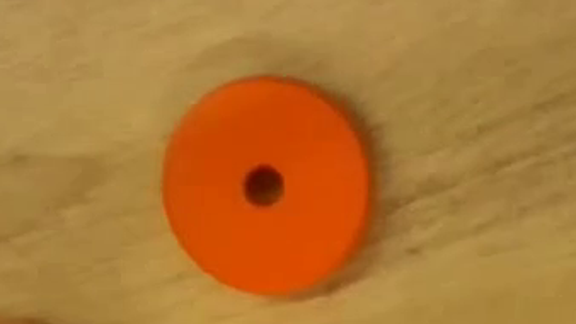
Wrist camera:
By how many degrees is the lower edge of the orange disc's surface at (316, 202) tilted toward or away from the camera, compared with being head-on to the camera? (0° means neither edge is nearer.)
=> 2° away from the camera
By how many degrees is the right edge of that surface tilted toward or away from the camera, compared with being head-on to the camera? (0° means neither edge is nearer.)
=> 7° toward the camera
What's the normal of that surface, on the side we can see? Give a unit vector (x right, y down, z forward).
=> x=-0.13, y=0.01, z=-0.99
